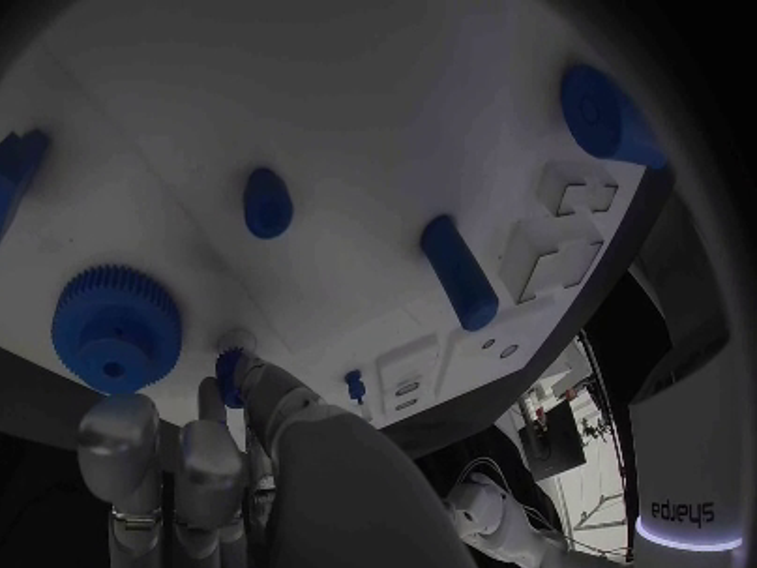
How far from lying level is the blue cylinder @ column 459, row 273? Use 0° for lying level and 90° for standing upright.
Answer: 88°
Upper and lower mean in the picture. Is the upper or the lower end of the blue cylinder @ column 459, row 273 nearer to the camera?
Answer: Lower
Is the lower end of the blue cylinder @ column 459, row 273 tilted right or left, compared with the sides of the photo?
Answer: Right
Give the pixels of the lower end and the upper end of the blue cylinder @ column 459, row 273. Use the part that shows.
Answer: column 486, row 325 and column 428, row 223
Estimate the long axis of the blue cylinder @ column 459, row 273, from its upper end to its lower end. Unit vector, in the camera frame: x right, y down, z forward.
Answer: [0.41, 0.70, -0.58]
